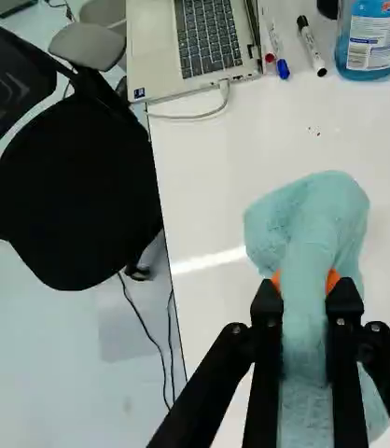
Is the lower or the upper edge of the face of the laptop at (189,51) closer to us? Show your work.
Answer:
Normal (right, down, forward): [-0.48, -0.21, -0.85]
Result: Lower
